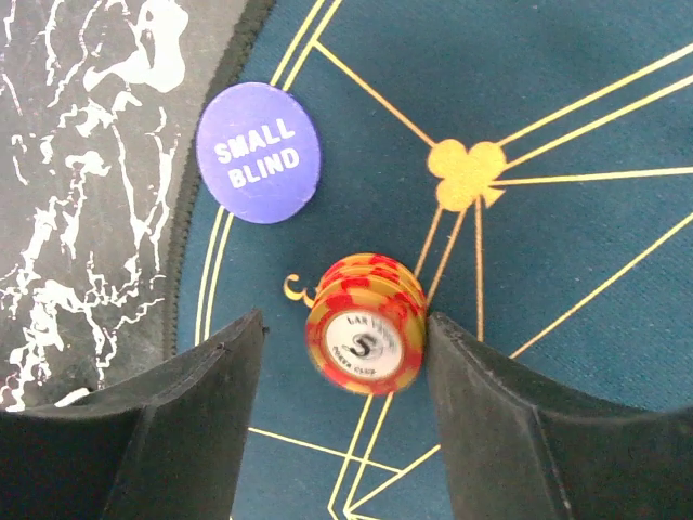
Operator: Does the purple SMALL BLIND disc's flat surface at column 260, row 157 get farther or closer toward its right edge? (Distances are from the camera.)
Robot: closer
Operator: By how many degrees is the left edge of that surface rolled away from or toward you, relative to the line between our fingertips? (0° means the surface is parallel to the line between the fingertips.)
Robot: 16° away
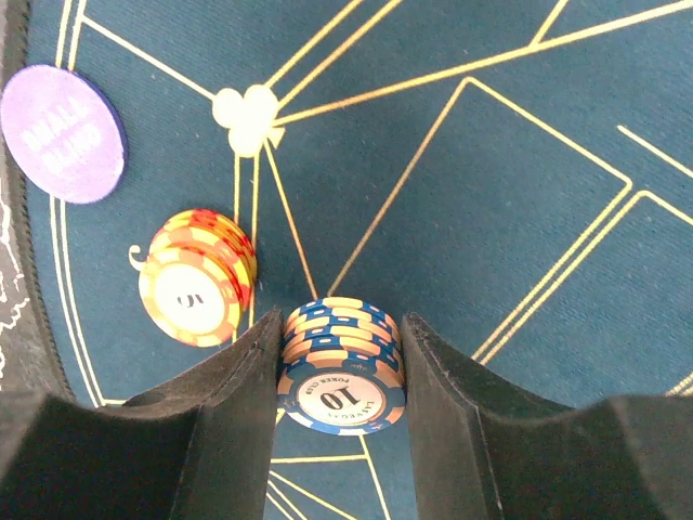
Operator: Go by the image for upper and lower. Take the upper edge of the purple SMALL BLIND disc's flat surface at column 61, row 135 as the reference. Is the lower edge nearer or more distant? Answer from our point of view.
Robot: more distant
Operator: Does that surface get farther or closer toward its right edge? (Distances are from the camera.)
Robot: closer
